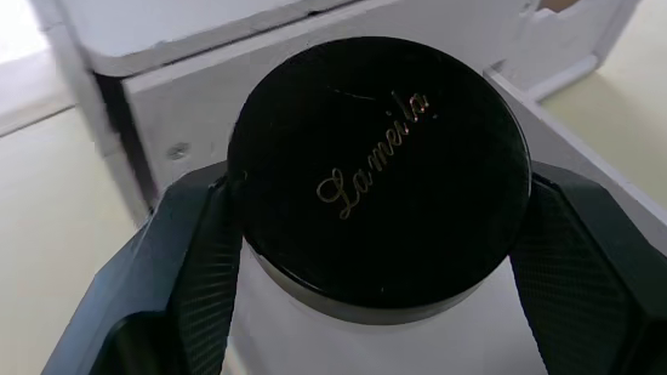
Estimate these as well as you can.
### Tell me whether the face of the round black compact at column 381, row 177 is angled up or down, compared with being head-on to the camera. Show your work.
Normal (right, down, forward): (0.03, -0.28, -0.96)
Result: up

